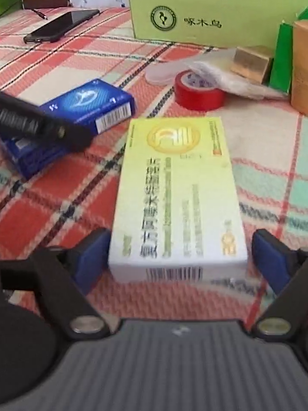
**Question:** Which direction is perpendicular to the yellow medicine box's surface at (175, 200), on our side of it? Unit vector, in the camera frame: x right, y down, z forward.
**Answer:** (-0.08, -0.65, -0.75)

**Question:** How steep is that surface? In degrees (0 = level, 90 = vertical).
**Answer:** 1°

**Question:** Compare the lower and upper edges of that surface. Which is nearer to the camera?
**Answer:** lower

